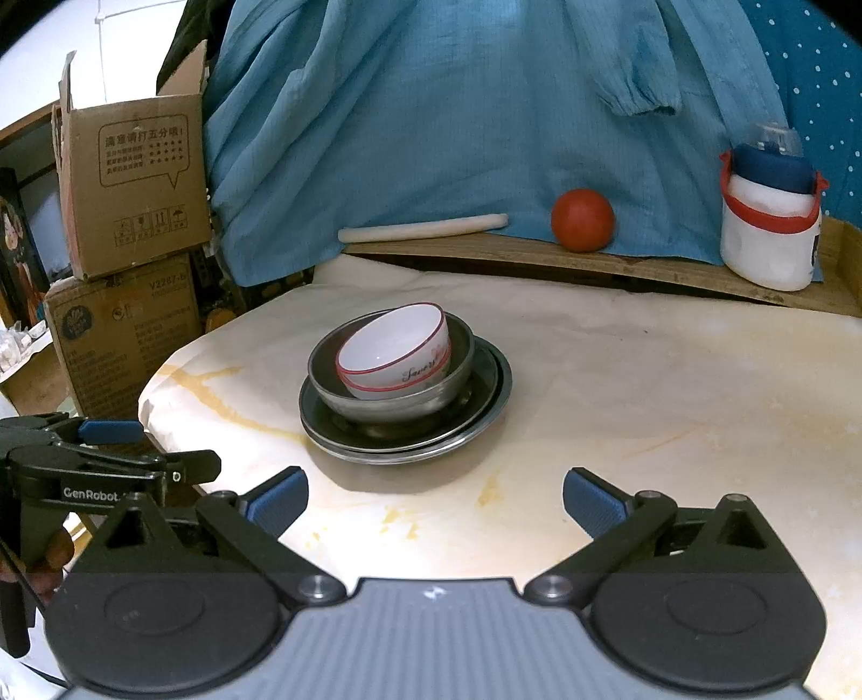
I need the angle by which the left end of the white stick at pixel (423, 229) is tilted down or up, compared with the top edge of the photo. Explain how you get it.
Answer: Ends: left (338, 240); right (508, 223)
Result: 6 deg down
